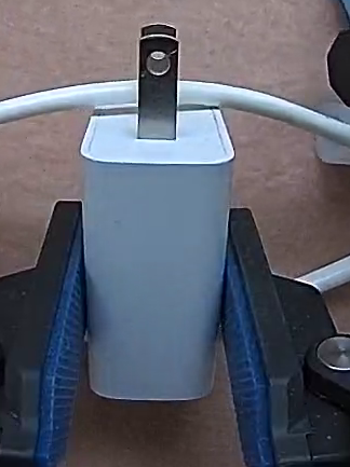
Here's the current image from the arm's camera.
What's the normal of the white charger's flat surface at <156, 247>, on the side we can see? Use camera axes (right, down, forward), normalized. x=-0.04, y=0.28, z=-0.96
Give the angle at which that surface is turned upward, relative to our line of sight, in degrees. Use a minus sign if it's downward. -17
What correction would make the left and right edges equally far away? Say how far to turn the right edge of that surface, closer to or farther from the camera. turn it 4 degrees farther from the camera
